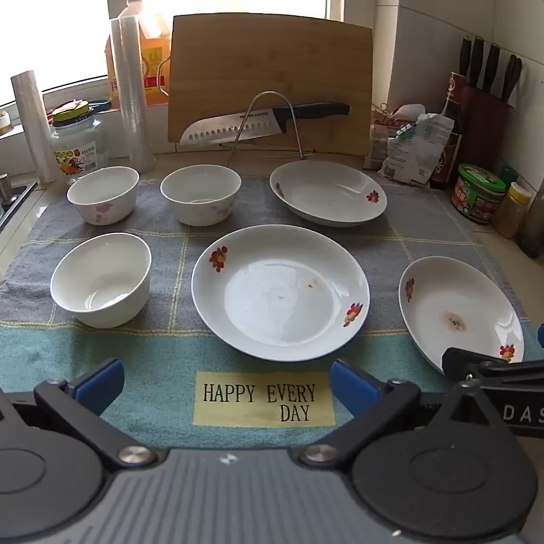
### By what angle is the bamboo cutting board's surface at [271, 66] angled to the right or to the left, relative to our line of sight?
right by 2°

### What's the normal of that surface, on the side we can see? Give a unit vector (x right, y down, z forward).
(0.02, 0.39, -0.92)

